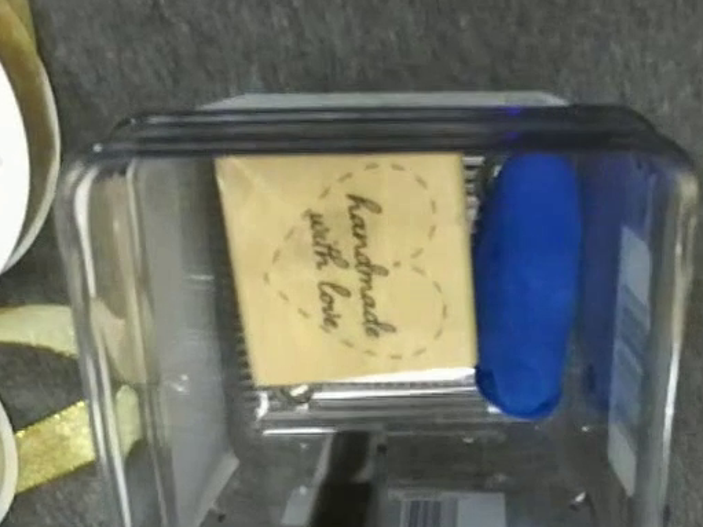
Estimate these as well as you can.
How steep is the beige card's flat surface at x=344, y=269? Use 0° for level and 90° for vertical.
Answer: 5 deg.
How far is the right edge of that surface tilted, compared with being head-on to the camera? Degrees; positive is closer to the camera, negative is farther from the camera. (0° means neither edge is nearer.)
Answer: 6
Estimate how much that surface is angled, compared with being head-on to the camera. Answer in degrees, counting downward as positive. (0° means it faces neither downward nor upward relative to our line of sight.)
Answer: 23
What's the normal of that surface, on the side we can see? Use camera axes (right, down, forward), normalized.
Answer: x=-0.09, y=0.39, z=-0.92
